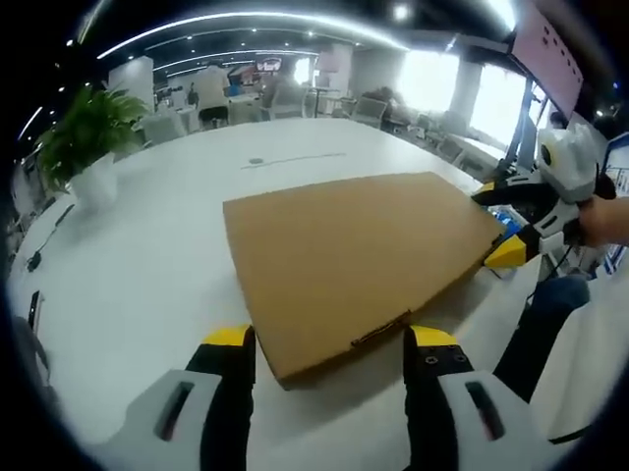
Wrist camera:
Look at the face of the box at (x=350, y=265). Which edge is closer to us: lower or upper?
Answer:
the lower edge
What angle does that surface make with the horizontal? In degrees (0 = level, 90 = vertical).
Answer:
1°
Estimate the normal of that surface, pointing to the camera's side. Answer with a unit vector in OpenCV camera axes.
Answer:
[0.06, -0.74, -0.67]
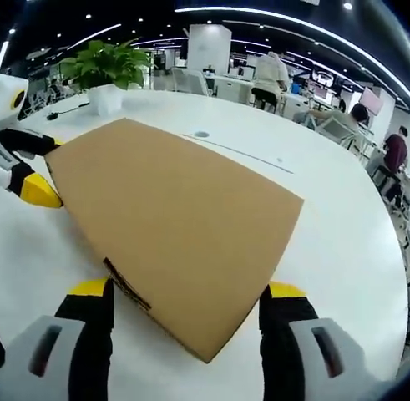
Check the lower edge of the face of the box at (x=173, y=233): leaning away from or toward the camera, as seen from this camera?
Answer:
toward the camera
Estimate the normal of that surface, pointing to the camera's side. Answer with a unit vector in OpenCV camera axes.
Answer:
[0.10, -0.70, -0.70]
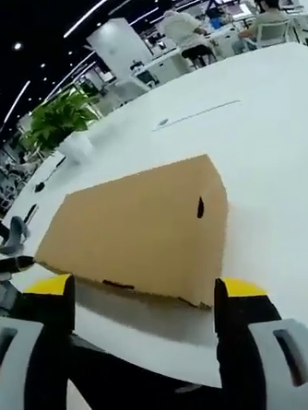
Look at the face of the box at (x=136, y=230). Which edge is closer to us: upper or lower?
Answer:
the lower edge
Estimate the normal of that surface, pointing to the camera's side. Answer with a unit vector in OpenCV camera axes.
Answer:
[-0.52, -0.59, -0.62]
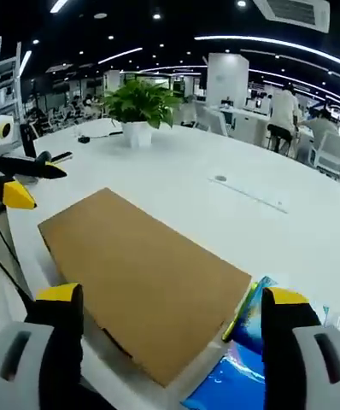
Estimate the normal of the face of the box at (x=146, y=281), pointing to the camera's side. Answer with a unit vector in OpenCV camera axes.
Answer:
[0.02, -0.81, -0.59]
